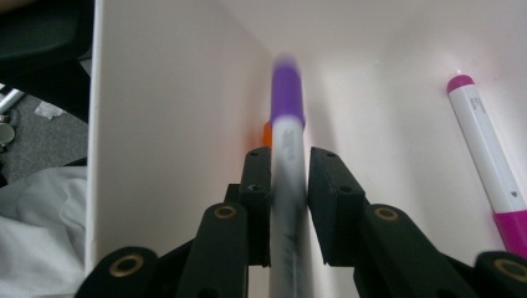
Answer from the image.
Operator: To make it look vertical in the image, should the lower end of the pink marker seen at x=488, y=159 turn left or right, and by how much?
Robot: Turn it 20 degrees left
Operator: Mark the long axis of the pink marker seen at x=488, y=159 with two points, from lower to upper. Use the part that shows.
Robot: x=524, y=257 and x=458, y=74
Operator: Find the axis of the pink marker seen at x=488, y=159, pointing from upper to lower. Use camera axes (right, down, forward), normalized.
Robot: x=0.12, y=0.96, z=-0.26
